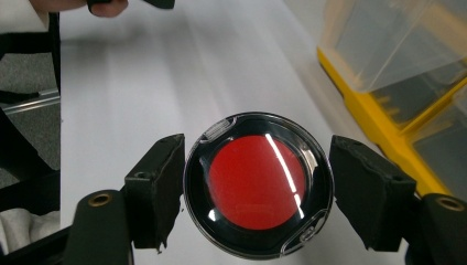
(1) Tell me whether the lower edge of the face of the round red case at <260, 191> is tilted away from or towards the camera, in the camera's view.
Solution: Towards.
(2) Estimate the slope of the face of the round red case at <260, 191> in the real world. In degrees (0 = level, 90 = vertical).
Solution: 2 degrees.
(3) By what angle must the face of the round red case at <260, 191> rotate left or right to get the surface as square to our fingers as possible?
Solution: Turn it right by 3 degrees.
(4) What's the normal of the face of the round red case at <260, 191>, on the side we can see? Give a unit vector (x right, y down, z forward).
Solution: [-0.03, -0.47, -0.88]
